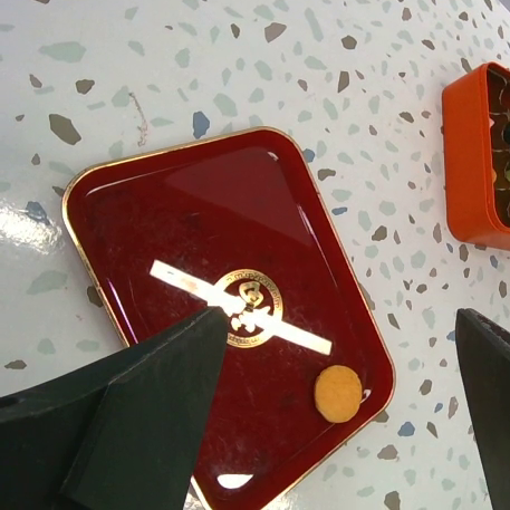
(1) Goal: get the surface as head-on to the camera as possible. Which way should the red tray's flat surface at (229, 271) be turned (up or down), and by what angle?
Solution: Turn it down by 8 degrees
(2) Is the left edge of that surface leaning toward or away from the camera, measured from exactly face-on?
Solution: Toward the camera
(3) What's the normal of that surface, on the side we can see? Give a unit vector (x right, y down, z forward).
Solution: [0.35, -0.16, -0.92]
